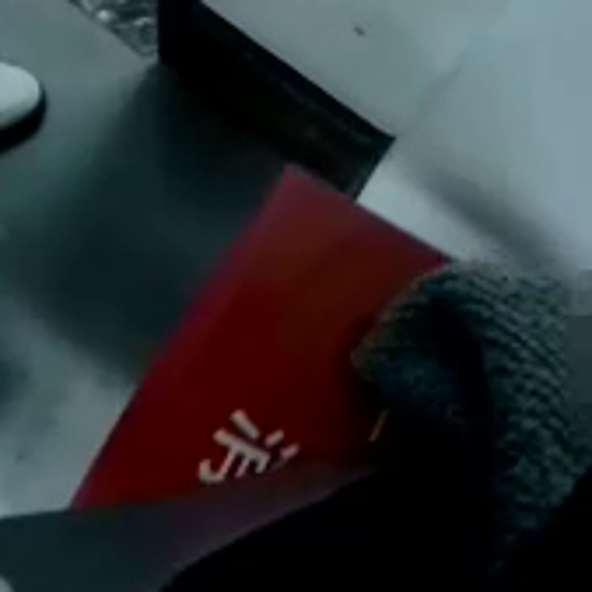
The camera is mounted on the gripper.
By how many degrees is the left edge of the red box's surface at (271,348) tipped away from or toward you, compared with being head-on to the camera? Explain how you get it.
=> Normal (right, down, forward): x=0.12, y=-0.22, z=-0.97
Result: toward by 4 deg
